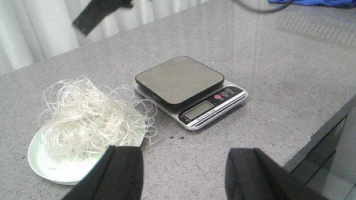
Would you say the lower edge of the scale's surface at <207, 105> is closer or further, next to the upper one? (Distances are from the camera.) closer
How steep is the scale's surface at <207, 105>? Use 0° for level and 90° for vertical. 7 deg
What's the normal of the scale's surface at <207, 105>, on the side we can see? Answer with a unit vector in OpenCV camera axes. (-0.02, -0.76, -0.65)
